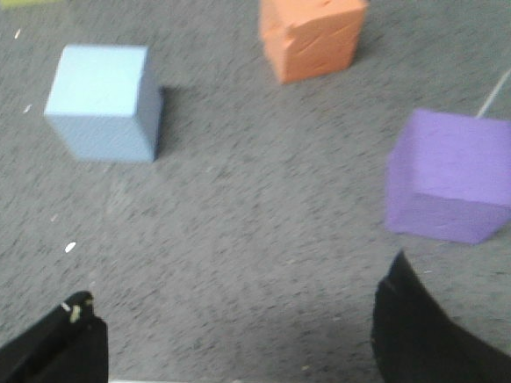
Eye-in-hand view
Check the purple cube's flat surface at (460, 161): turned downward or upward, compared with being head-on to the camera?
Upward
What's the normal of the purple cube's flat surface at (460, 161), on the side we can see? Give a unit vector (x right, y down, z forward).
x=0.02, y=-0.45, z=-0.89
